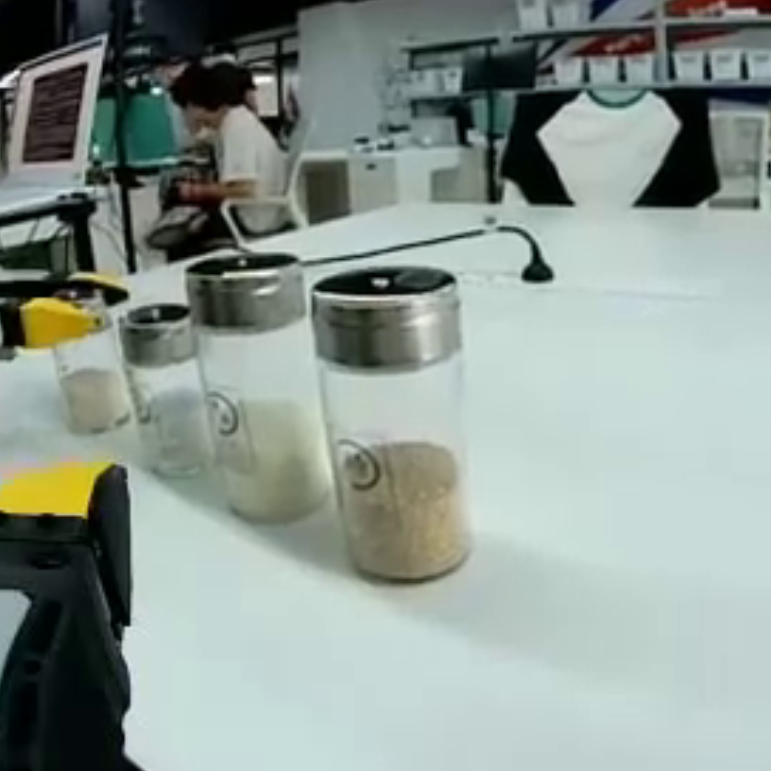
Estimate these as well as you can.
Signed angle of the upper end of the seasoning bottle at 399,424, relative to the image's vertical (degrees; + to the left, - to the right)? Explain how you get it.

Ends: upper 387,267; lower 415,580
Result: 5

